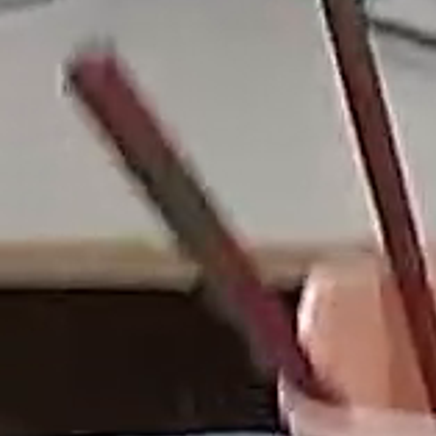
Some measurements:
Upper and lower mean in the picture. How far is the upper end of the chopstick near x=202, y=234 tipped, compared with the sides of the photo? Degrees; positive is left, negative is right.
34

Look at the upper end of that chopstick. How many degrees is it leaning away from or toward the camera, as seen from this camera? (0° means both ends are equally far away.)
toward the camera by 33 degrees

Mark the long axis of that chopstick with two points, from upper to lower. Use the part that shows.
x=80, y=50 and x=325, y=418

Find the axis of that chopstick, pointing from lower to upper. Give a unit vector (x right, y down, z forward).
(-0.46, -0.71, -0.53)

